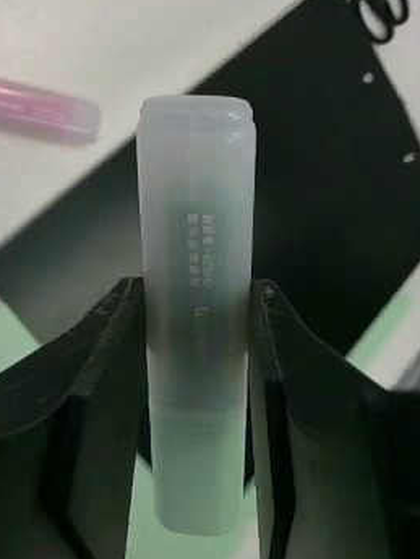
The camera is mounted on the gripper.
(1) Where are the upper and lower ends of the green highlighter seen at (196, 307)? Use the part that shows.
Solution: (197, 96) and (194, 535)
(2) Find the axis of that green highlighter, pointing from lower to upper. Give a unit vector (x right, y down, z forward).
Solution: x=0.01, y=-0.87, z=-0.49
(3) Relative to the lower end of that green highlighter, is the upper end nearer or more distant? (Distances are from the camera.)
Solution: nearer
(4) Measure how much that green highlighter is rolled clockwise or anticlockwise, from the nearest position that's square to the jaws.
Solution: 2 degrees clockwise
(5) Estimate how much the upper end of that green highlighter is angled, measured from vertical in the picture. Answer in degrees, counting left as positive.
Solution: 0
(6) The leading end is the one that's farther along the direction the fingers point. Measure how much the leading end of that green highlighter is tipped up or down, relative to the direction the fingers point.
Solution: 63 degrees up
